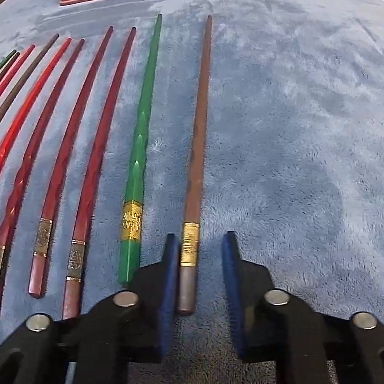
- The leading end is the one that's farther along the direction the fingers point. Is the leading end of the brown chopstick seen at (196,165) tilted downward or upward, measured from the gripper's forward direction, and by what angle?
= 40° upward
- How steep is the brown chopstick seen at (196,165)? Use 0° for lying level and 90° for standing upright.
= 1°
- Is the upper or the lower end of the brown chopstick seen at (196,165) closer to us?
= the lower end
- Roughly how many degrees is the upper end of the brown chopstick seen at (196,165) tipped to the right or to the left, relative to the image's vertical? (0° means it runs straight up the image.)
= 5° to the right
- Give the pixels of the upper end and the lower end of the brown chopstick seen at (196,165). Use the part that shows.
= (209,15) and (184,315)
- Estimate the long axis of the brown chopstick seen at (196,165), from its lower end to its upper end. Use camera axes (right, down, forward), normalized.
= (0.07, -0.86, 0.51)
